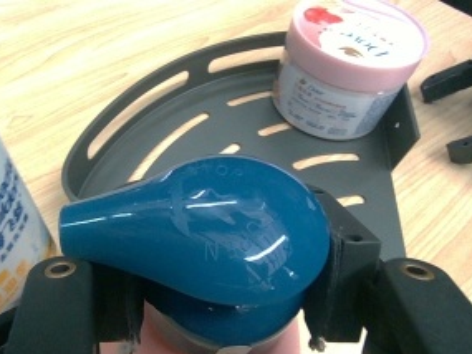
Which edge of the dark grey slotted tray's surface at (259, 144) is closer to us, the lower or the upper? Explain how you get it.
Normal (right, down, forward): [0.17, -0.60, -0.78]
Result: Lower
